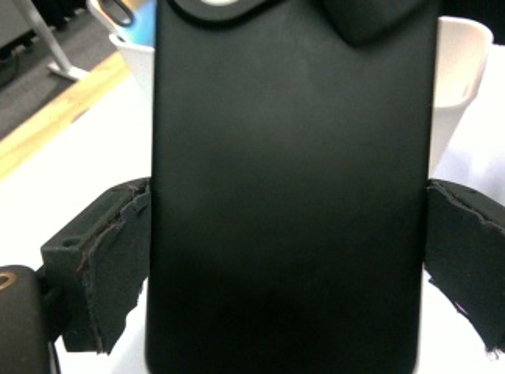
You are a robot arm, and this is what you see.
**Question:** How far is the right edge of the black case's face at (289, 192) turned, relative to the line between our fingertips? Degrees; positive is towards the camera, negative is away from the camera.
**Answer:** 3

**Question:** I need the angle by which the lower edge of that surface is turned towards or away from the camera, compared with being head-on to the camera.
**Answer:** 1° away

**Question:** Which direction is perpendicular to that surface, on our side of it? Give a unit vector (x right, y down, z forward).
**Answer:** [-0.05, -0.01, -1.00]

